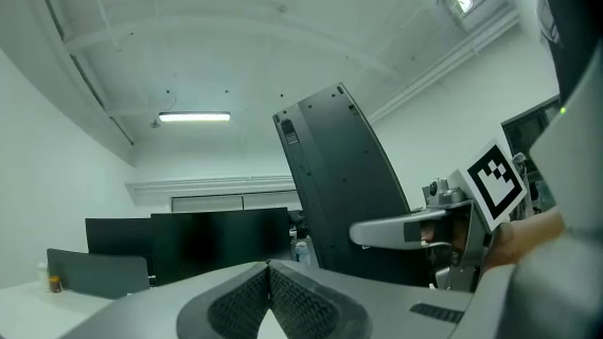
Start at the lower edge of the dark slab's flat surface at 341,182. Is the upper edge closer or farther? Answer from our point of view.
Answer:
Farther.
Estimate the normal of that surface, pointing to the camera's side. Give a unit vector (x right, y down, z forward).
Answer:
x=-0.28, y=-0.26, z=-0.92
